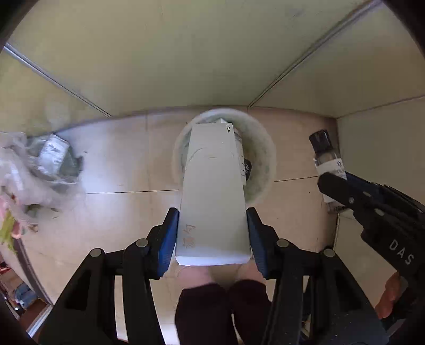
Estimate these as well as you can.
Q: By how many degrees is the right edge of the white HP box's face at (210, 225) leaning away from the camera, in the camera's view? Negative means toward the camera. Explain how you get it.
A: Normal (right, down, forward): (0.00, -0.58, -0.82)
Result: -1
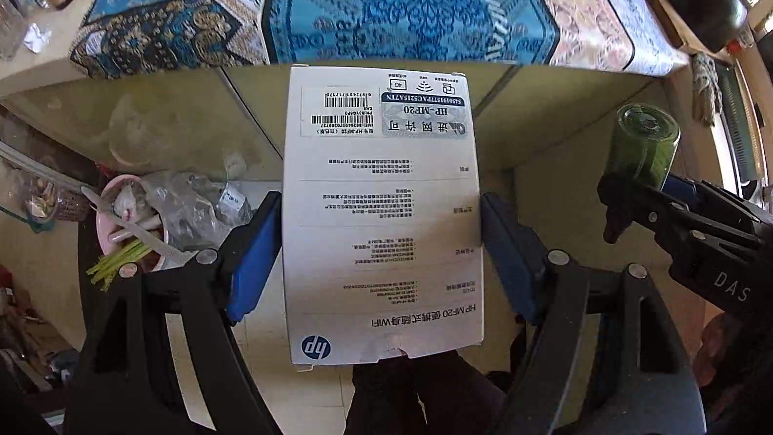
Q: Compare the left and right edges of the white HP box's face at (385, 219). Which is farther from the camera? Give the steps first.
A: Normal (right, down, forward): (0.19, 0.00, -0.98)
Result: The right edge.
